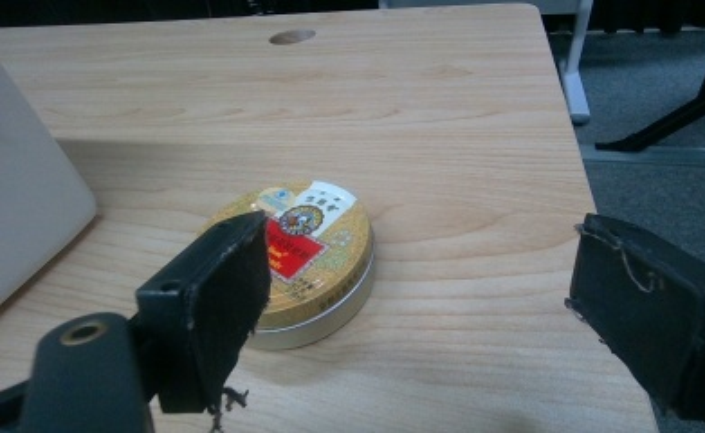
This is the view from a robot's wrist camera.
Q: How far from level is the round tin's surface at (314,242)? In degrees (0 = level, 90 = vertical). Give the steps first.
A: Normal (right, down, forward): x=-0.13, y=-0.74, z=-0.66
Up: x=-0.14, y=-0.74, z=-0.66
Result: 1°.
